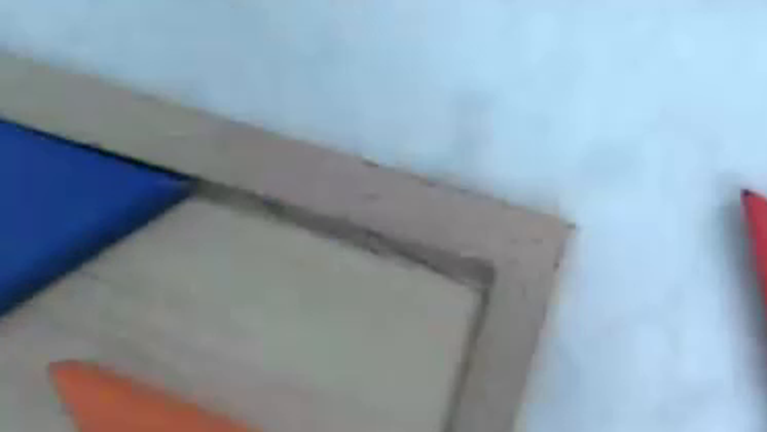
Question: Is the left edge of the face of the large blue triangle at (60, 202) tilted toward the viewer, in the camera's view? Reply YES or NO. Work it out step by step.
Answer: Normal (right, down, forward): x=-0.37, y=-0.05, z=-0.93
Result: NO

